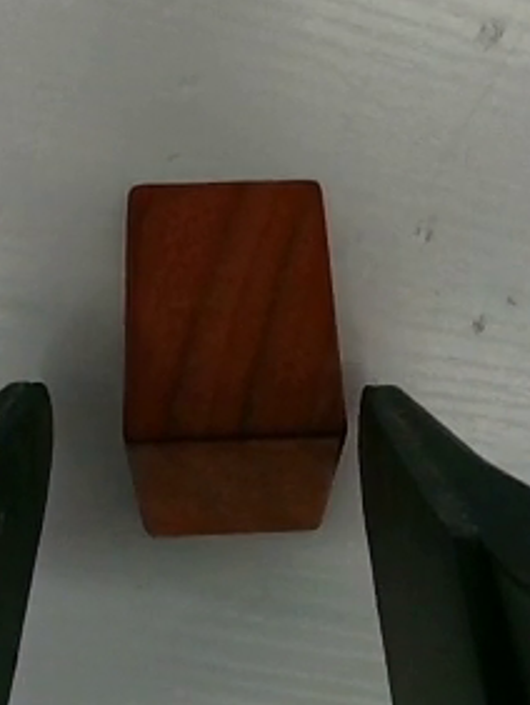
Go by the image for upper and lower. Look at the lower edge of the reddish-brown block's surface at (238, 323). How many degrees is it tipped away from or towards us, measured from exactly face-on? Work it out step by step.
Normal (right, down, forward): [0.08, -0.15, -0.99]
Result: towards us by 10°
